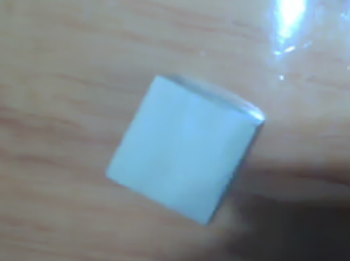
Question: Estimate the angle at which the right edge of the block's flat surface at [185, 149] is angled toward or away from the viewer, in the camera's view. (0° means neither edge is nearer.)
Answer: 9 deg toward.

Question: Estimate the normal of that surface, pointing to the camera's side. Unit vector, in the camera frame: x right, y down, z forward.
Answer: (-0.17, 0.05, -0.98)

